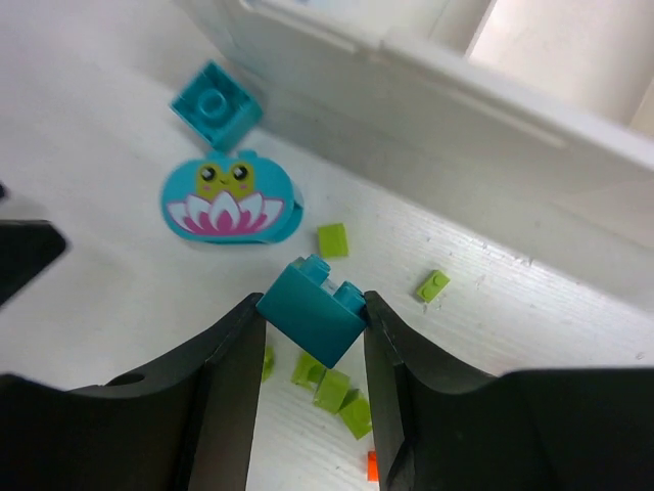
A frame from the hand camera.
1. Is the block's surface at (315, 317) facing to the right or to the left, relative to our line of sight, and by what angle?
Left by 8°
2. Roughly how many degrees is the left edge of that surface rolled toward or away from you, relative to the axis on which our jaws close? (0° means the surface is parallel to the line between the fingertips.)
Away by 5°
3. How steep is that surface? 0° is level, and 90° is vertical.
6°
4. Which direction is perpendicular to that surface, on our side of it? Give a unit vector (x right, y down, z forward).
[-0.10, 0.06, -0.99]
